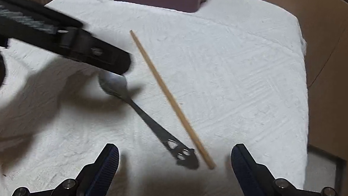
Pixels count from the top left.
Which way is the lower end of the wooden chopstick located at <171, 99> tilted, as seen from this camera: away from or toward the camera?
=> toward
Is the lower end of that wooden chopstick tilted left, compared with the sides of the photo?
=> no
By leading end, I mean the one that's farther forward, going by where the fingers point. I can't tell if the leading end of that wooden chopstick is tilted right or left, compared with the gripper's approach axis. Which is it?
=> left
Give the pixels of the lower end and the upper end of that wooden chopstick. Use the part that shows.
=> <213, 168> and <130, 30>
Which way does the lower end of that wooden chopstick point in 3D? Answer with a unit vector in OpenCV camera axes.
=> (0.44, 0.71, -0.54)
